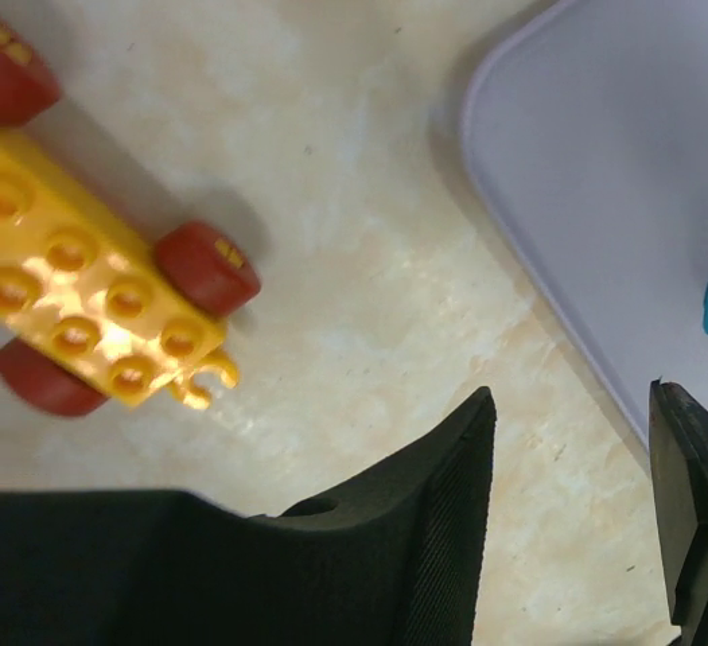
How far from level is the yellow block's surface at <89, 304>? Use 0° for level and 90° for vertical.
4 degrees.

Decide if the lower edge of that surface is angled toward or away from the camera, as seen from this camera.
Away.

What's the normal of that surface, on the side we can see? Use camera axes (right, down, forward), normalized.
[0.16, 0.35, -0.92]

